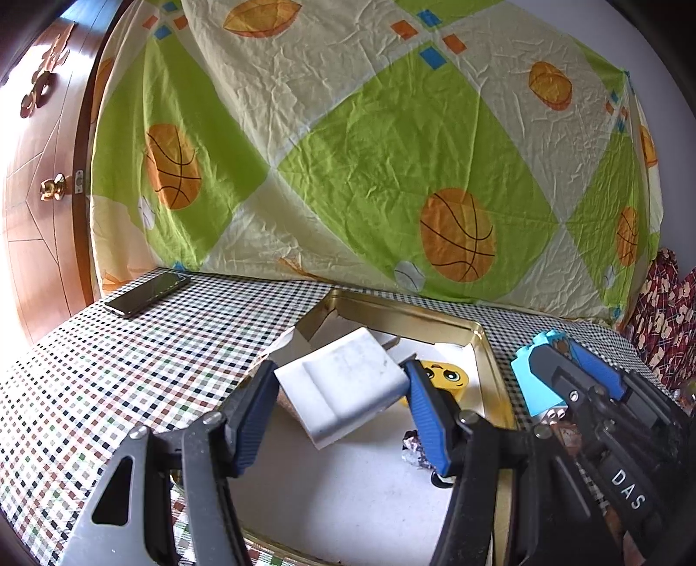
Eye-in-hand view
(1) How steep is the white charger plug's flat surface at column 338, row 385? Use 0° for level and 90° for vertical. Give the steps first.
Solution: Normal (right, down, forward): [0.04, -0.72, -0.69]
Up: [0.11, -0.93, -0.35]
Result: 23°
